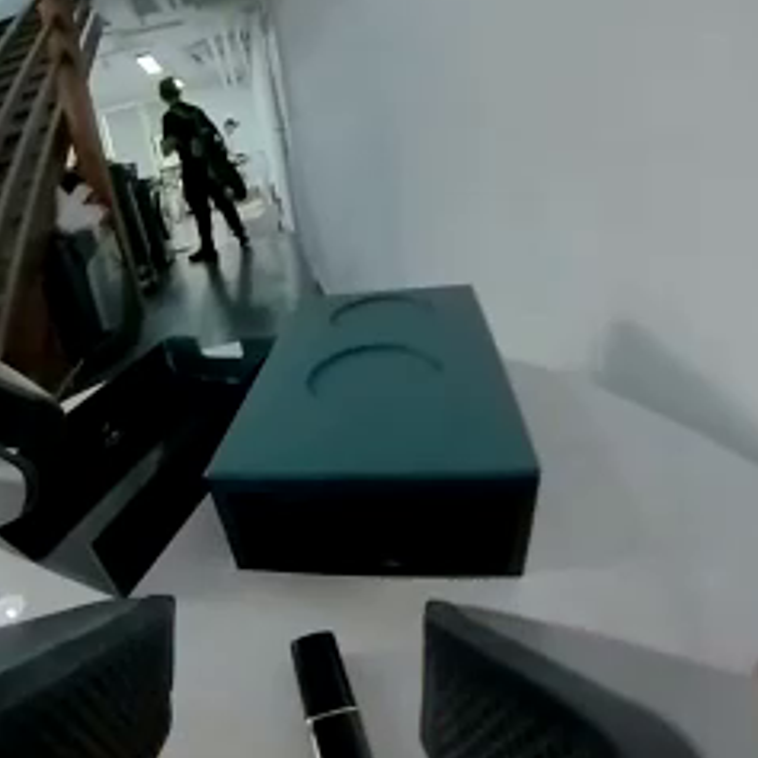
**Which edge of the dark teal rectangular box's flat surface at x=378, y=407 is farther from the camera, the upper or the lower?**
Upper.

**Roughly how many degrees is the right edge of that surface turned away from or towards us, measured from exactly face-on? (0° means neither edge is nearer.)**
8° towards.

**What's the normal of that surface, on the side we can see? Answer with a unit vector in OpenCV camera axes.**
[-0.08, -0.87, -0.48]

